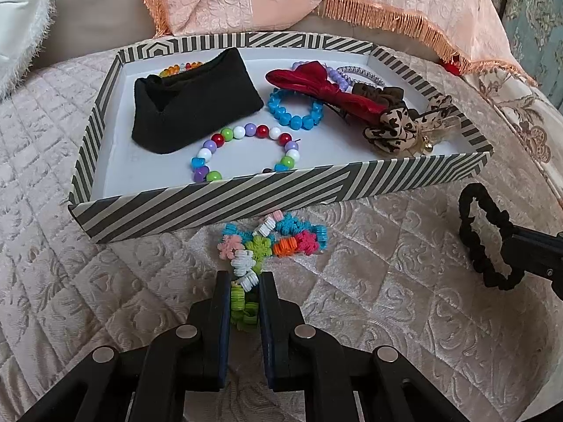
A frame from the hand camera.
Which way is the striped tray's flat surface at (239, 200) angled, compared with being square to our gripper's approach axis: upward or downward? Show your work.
Normal (right, down, forward): x=0.29, y=0.82, z=-0.50
Fingers: x=-0.15, y=-0.24, z=0.96
Result: down

